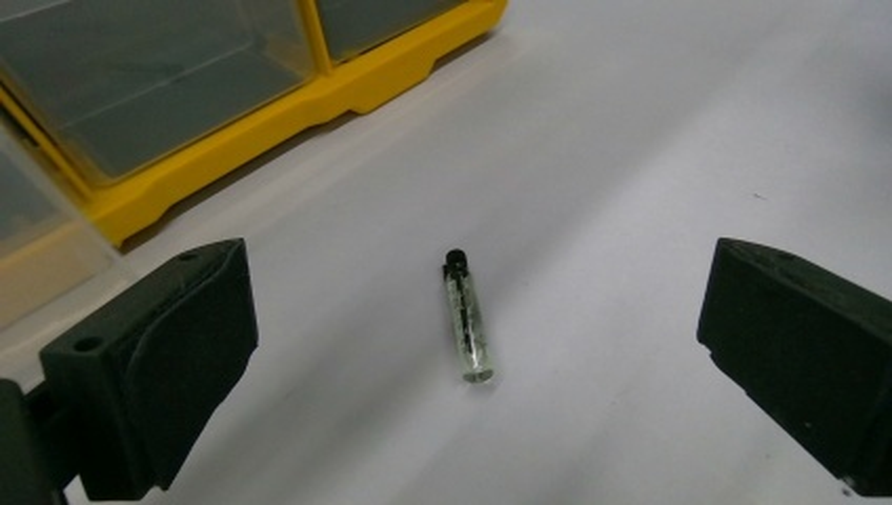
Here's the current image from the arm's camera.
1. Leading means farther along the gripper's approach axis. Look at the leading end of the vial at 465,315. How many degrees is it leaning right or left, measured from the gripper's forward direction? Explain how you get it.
Ends: upper 451,251; lower 480,382
Axis, lower to upper (right, down, forward): (-0.17, -0.80, 0.58)
Fingers: (0.00, -0.30, 0.95)
Result: left by 12 degrees
